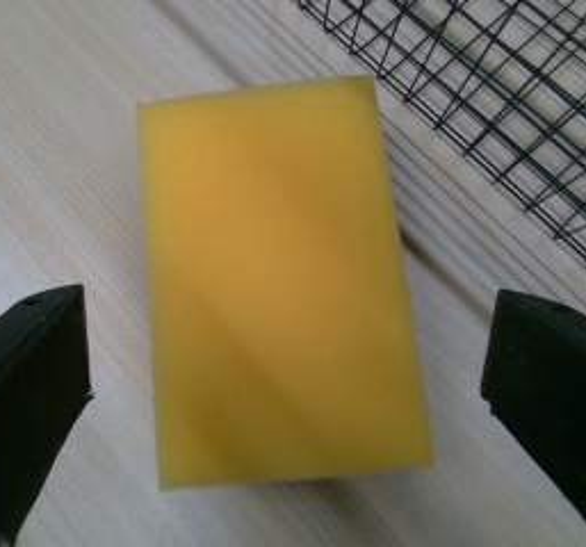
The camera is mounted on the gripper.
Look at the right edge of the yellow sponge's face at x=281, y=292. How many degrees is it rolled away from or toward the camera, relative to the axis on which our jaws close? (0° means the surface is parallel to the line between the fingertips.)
5° toward the camera
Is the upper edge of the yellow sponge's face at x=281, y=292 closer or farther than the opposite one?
farther
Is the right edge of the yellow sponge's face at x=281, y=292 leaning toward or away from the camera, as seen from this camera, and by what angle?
1° away from the camera
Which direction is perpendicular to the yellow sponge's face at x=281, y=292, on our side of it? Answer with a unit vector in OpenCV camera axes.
[0.04, -0.19, -0.98]
